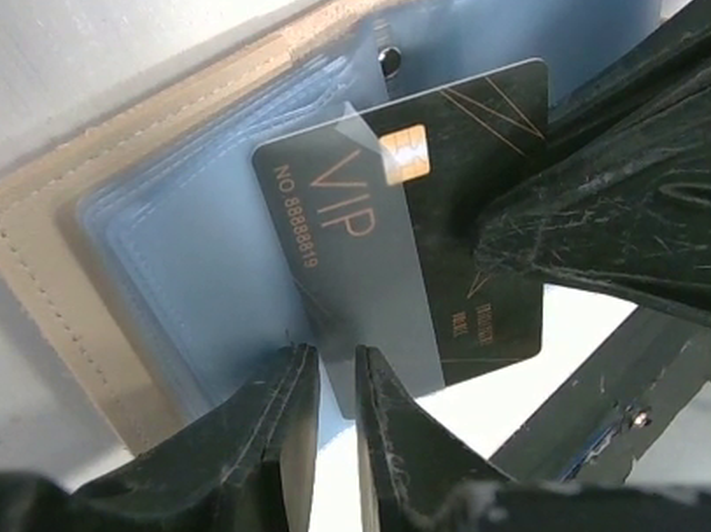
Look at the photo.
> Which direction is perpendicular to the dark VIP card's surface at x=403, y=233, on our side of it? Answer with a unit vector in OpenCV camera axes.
(0.22, 0.62, -0.75)
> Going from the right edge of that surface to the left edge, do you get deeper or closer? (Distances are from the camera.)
Closer.
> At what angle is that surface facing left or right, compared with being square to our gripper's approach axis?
Right by 13 degrees.
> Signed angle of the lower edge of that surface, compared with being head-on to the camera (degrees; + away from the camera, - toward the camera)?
38
